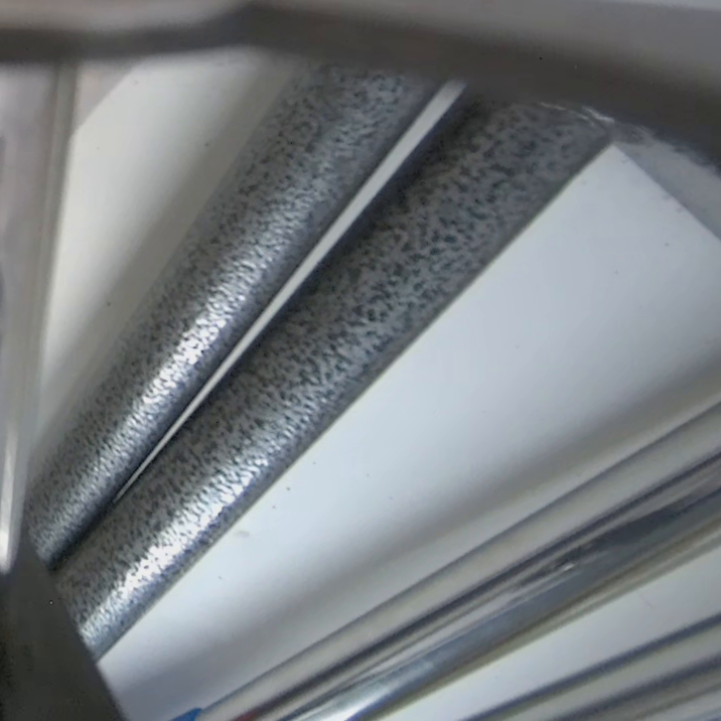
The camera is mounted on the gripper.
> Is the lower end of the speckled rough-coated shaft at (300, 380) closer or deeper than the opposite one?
deeper
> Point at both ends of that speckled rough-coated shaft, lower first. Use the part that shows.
(72, 622) and (560, 102)
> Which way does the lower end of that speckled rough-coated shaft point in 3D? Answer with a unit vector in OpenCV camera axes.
[-0.63, 0.71, 0.30]
